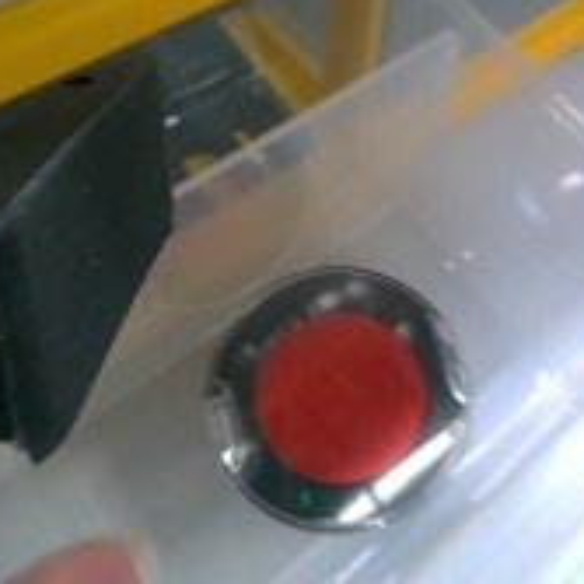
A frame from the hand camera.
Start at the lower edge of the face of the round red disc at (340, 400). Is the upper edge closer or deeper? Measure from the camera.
deeper
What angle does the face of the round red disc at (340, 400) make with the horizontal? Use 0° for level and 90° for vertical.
2°
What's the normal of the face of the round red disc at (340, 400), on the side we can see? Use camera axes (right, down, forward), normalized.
[-0.02, -0.39, -0.92]
